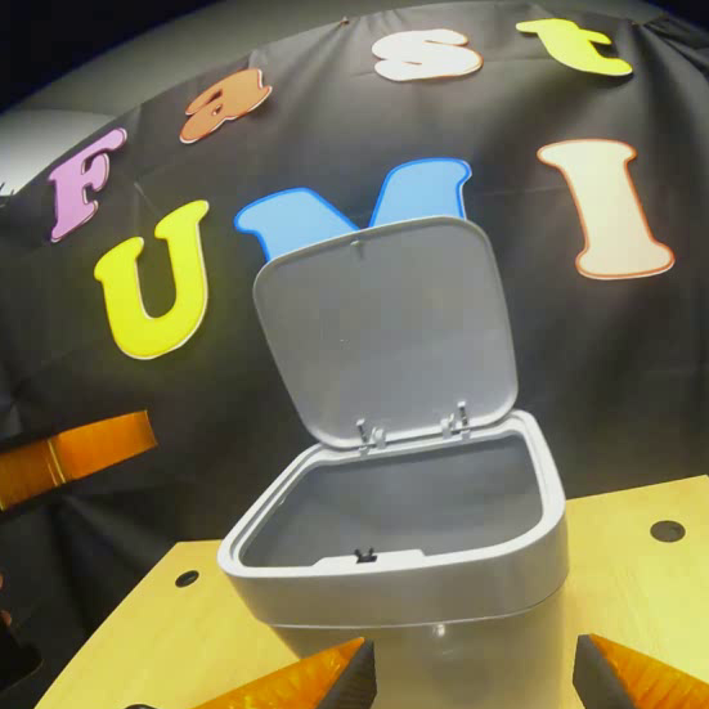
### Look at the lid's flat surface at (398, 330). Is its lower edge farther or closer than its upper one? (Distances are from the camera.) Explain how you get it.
Normal (right, down, forward): x=-0.22, y=0.22, z=-0.95
Result: Farther.

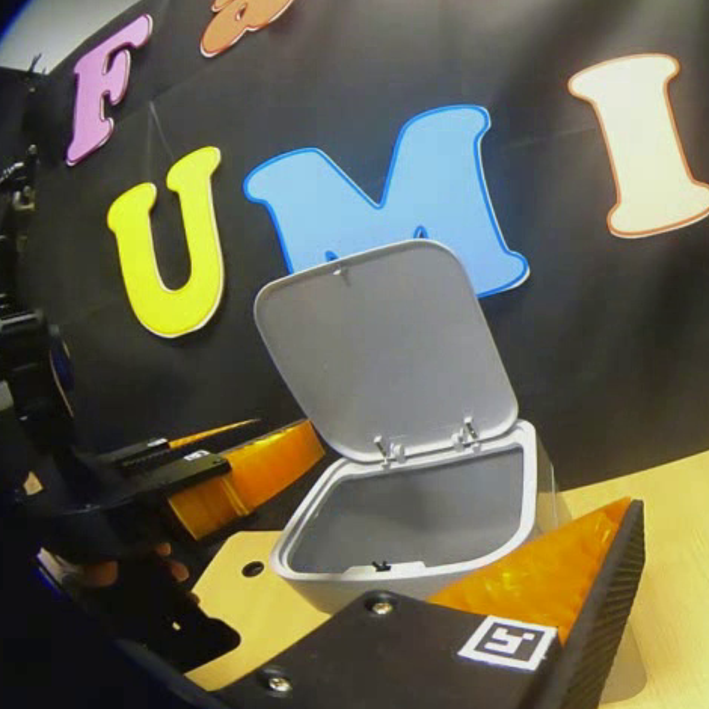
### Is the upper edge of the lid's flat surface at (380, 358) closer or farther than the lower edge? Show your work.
Normal (right, down, forward): x=-0.32, y=0.37, z=-0.87
Result: Closer.

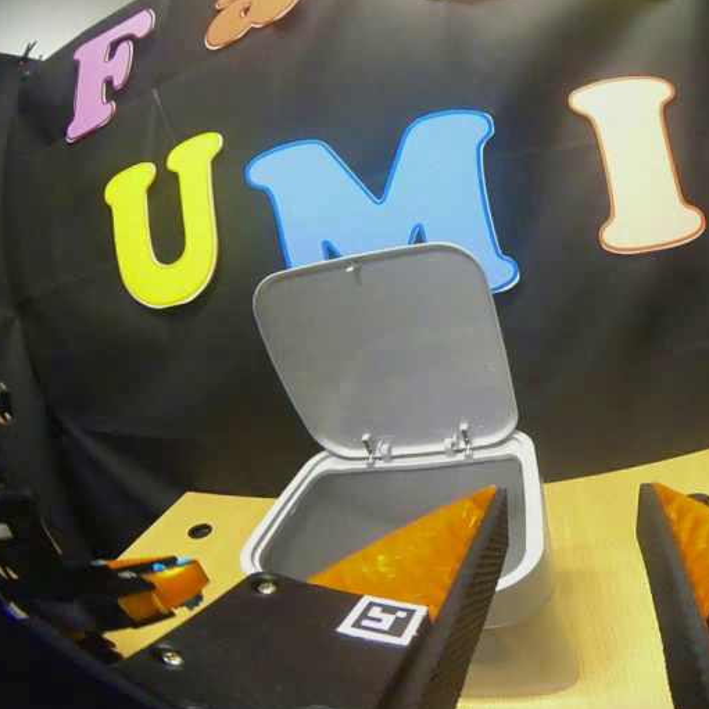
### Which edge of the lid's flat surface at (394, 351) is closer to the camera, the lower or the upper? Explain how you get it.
Normal (right, down, forward): x=-0.28, y=0.40, z=-0.88
Result: Upper.

